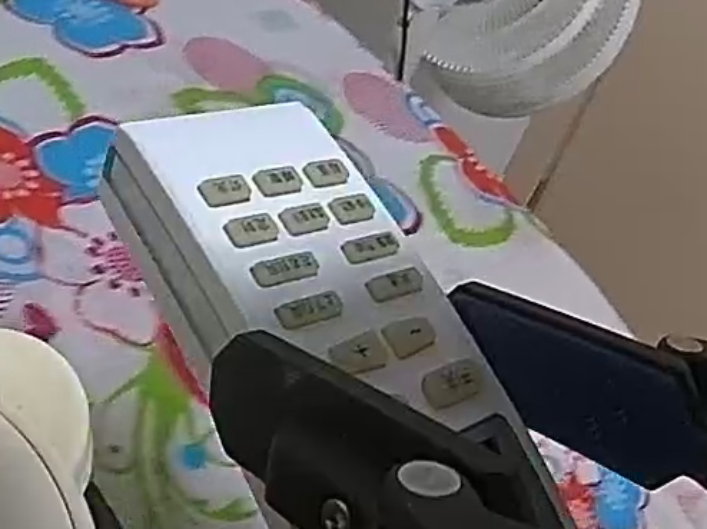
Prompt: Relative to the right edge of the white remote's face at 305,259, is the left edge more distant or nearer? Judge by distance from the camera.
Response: Nearer

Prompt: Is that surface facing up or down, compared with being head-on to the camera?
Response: Up

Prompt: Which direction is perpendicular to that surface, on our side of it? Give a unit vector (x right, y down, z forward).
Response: [0.44, -0.62, -0.65]

